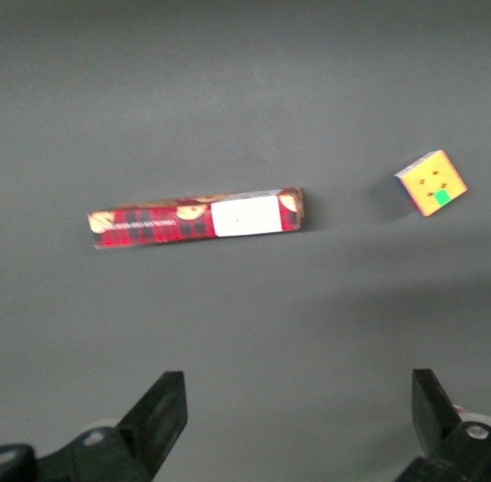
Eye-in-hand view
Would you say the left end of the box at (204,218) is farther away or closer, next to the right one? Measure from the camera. Farther away
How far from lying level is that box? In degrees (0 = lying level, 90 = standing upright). 7°
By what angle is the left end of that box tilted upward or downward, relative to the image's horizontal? Down by 7°
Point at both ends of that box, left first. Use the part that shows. (90,232) and (304,205)
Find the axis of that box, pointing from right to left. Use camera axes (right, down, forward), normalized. (-0.99, 0.13, 0.11)
